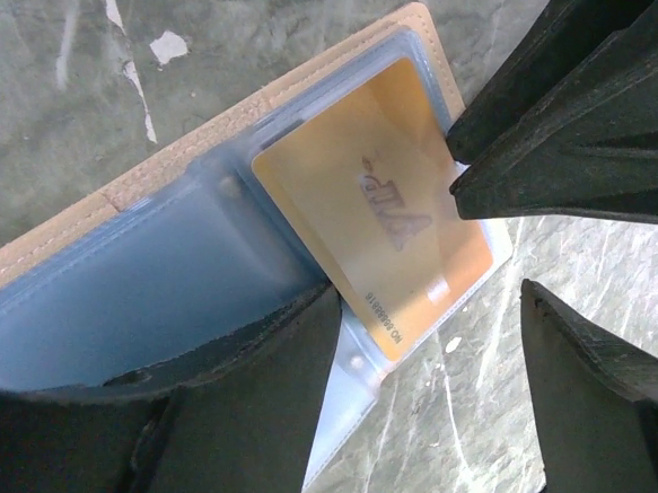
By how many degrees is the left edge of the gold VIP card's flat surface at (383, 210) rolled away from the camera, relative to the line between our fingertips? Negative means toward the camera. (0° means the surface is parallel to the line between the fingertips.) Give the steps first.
Normal (right, down, forward): (0.50, 0.20, -0.84)
Line between the fingertips: (0.97, 0.01, -0.23)
Result: -43
